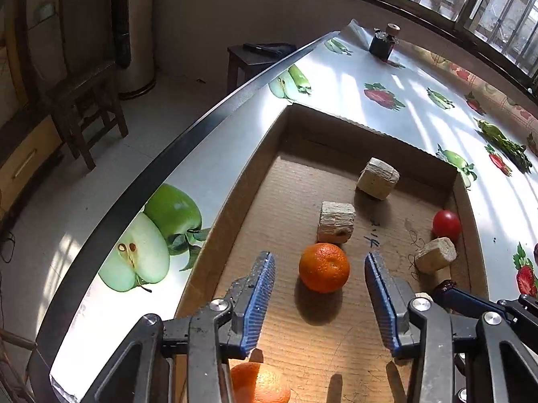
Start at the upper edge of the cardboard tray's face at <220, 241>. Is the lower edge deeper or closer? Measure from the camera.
deeper
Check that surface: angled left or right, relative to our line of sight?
right
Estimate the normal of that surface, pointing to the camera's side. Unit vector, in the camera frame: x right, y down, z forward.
(0.95, 0.19, -0.26)
